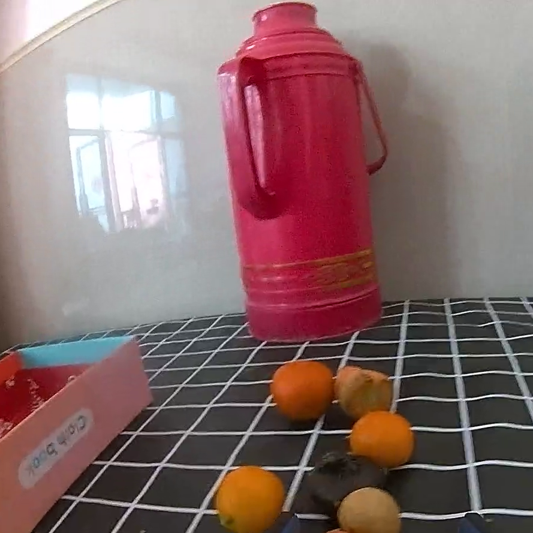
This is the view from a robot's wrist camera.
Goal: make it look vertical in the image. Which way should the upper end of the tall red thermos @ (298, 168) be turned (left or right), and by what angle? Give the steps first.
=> Ends: upper (288, 2); lower (315, 340)
Result: Turn it right by 5 degrees.
